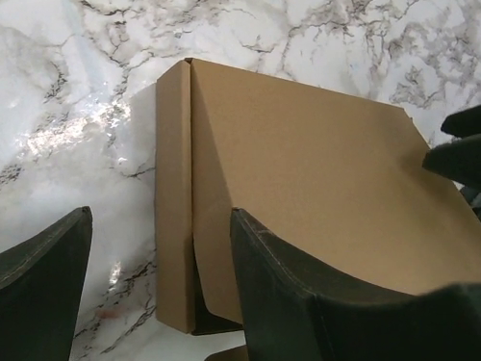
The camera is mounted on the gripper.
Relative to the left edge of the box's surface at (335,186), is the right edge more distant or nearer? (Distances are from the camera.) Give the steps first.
Normal (right, down, forward): [0.54, -0.48, -0.69]
Result: more distant

